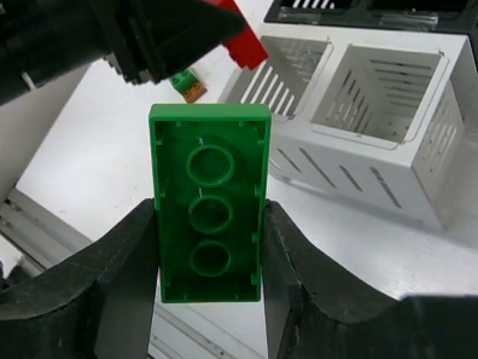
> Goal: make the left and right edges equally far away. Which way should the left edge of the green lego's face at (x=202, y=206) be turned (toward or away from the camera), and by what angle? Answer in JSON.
{"turn": "away", "degrees": 1}
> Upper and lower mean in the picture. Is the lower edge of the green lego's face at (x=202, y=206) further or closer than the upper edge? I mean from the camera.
Further
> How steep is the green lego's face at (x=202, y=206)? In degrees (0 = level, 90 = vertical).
63 degrees
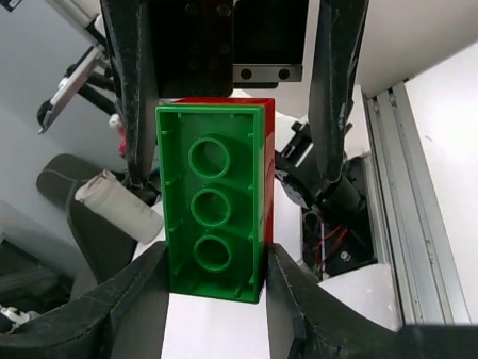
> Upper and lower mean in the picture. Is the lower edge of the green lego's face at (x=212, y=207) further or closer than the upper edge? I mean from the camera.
Further
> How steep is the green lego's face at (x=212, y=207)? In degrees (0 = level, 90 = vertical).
65 degrees
